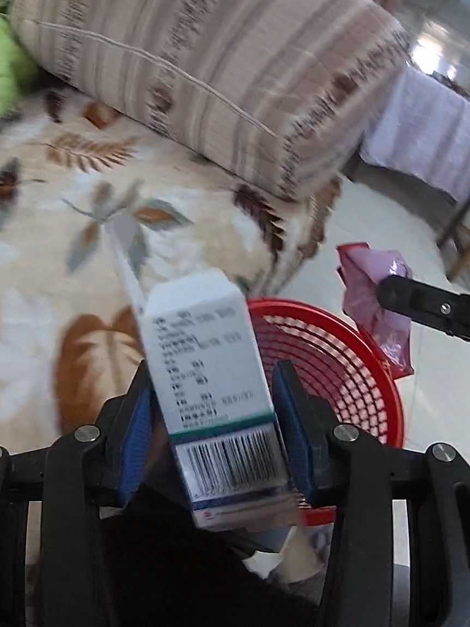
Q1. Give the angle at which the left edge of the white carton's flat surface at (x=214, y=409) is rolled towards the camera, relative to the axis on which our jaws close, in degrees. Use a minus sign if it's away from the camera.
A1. -3

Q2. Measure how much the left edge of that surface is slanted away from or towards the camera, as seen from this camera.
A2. 3° away

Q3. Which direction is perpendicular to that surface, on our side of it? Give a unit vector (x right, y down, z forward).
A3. (0.01, -0.09, -1.00)

